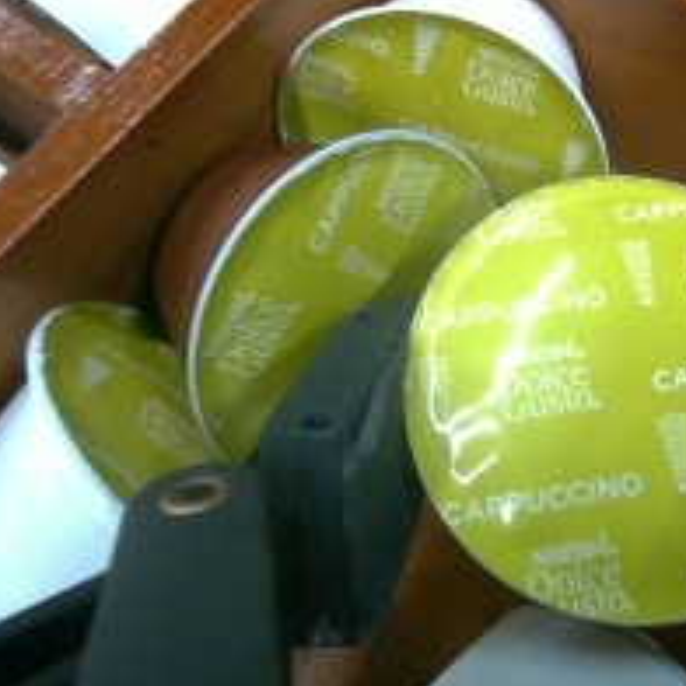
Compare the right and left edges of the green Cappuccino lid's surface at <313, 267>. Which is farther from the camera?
The right edge.

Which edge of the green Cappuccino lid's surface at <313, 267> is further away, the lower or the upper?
The lower edge.

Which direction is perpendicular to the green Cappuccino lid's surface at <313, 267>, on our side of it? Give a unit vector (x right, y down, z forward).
x=0.53, y=0.27, z=-0.81

